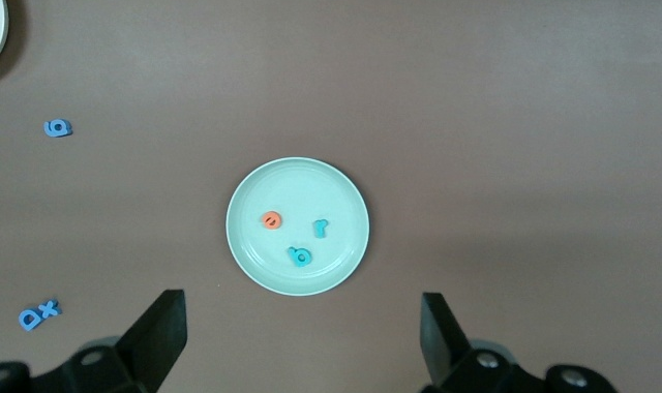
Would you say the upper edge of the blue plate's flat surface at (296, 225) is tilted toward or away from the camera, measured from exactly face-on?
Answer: toward the camera
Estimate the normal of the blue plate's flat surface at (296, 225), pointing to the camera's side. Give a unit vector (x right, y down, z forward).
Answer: (-0.04, 0.22, -0.98)
